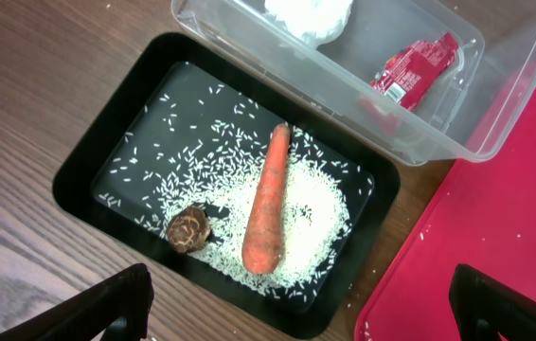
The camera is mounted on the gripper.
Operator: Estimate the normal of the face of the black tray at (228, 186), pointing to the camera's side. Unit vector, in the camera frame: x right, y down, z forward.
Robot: x=0.04, y=-0.09, z=-1.00
